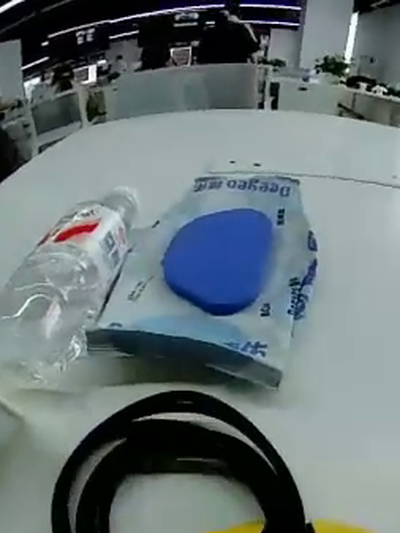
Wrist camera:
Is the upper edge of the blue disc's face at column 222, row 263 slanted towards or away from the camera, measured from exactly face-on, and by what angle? Away from the camera by 49°.
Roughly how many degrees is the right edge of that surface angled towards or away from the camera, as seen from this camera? 0°.
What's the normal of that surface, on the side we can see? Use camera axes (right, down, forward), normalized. x=-0.06, y=-0.75, z=-0.66
